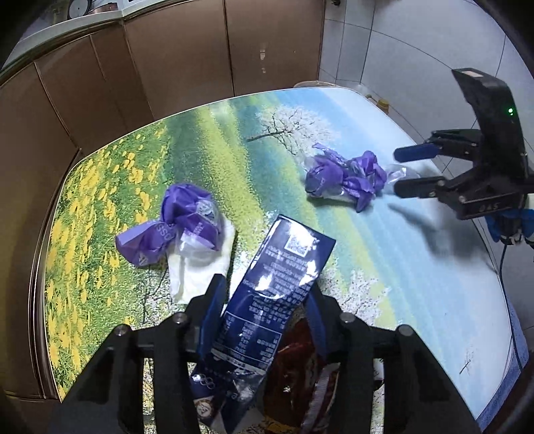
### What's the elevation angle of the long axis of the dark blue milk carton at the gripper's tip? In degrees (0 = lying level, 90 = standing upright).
4 deg.

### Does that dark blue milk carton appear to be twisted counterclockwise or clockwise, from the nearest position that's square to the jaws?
Clockwise.

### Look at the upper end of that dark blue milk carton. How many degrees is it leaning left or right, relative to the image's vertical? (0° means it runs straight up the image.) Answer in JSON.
{"direction": "right", "degrees": 27}

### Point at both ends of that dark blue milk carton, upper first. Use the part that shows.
<302, 224> and <201, 422>

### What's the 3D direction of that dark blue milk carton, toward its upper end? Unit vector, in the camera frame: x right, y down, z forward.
[0.43, -0.81, 0.40]

